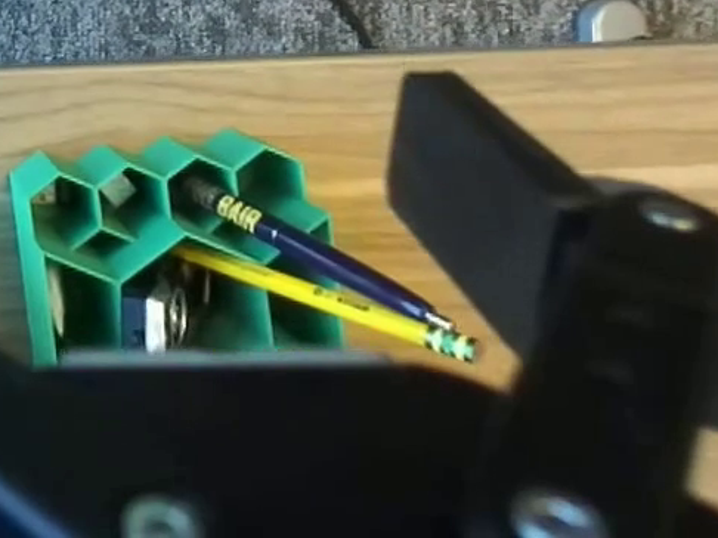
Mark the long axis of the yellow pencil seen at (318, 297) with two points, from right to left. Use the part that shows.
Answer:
(477, 354) and (175, 246)
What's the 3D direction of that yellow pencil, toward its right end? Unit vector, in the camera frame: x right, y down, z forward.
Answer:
x=0.82, y=0.24, z=-0.52
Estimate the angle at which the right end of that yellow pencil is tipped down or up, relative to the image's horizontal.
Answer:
down by 20°
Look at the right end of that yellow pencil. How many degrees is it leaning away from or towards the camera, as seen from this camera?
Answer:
towards by 33°
